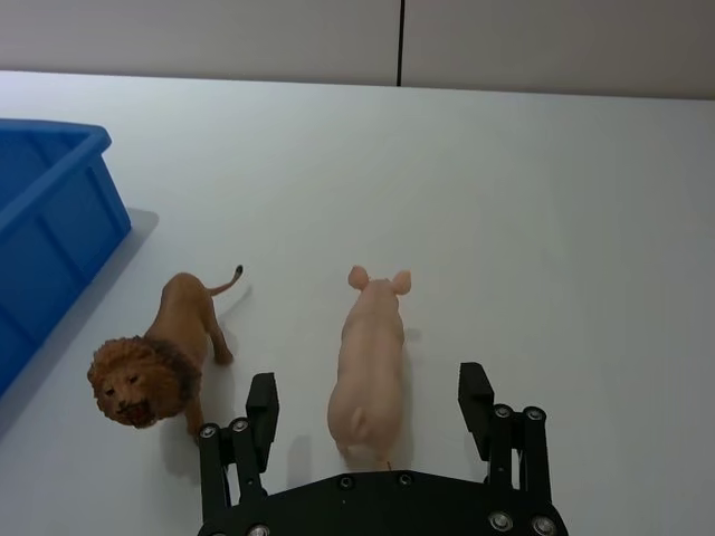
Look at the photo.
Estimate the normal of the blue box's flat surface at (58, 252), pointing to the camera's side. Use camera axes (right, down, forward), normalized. (0.99, 0.13, -0.06)
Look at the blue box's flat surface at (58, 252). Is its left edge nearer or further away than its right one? nearer
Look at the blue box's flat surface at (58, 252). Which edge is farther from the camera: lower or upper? lower
